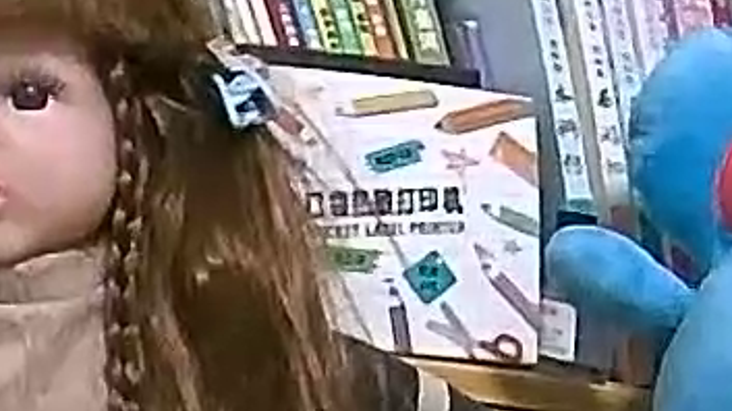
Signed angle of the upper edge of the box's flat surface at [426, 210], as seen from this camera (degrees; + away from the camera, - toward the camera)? 1
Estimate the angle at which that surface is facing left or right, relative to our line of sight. 23° right
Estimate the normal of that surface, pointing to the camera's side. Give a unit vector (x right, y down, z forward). [0.36, -0.02, -0.93]
